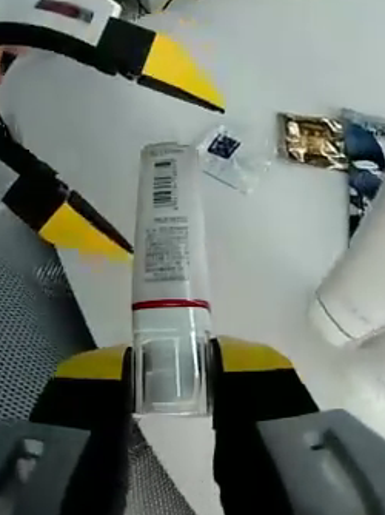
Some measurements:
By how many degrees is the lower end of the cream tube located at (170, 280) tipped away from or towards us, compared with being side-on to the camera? 21 degrees towards us.
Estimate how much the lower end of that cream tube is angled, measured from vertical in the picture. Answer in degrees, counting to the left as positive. -1
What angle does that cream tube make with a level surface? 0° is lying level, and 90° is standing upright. 1 degree.
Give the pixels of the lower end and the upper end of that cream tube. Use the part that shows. (173, 415) and (168, 144)
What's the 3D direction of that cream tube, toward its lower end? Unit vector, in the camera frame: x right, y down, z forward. [0.05, 0.93, -0.37]
